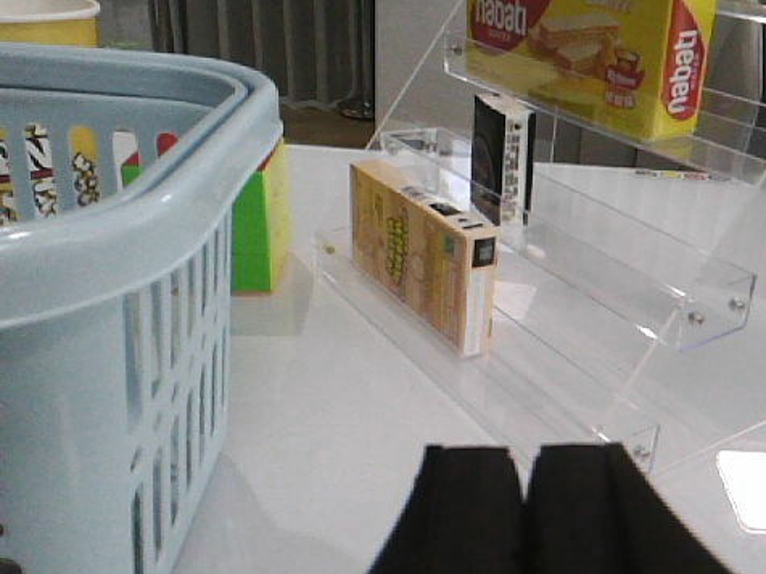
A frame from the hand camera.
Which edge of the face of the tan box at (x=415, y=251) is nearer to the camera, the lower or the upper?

upper

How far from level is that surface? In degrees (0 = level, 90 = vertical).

88°

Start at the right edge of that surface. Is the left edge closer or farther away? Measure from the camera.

farther away

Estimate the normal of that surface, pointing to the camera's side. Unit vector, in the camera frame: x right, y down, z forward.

(-0.88, 0.17, -0.43)

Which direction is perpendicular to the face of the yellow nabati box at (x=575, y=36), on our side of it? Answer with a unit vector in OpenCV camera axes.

(-0.88, 0.23, -0.42)

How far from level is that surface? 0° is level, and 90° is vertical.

88°

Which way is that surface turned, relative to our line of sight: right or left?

left

